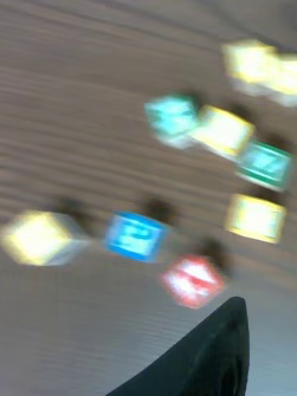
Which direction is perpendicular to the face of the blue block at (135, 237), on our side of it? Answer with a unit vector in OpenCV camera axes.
x=-0.32, y=-0.15, z=-0.94

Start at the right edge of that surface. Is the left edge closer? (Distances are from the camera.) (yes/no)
no

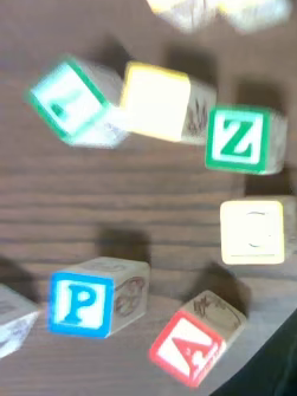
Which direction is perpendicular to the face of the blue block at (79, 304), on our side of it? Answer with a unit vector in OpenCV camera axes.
x=-0.50, y=0.06, z=-0.86

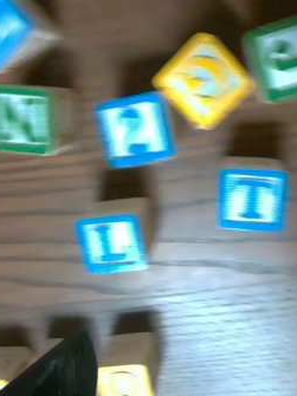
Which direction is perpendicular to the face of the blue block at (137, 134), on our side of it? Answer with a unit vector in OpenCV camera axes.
x=-0.22, y=0.27, z=-0.94

